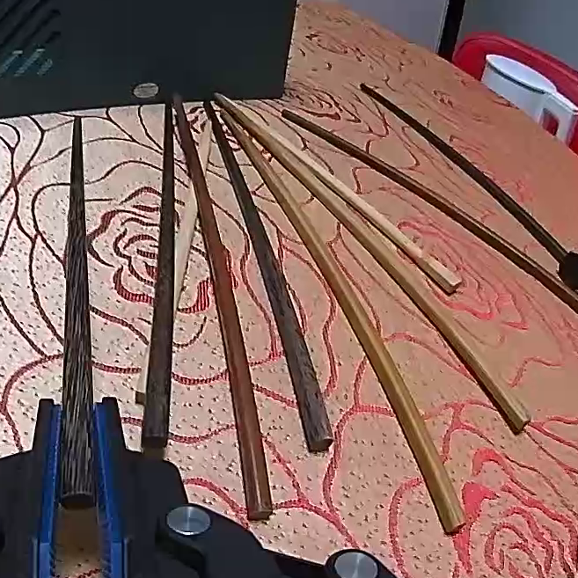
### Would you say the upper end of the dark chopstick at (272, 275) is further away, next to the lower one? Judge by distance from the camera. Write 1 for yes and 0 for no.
1

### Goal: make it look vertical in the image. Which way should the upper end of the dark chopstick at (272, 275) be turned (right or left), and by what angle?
turn it 19 degrees right

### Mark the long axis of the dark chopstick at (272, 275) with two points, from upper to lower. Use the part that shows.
(206, 103) and (323, 451)

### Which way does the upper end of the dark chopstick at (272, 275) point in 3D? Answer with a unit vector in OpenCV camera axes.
(-0.25, -0.69, 0.68)

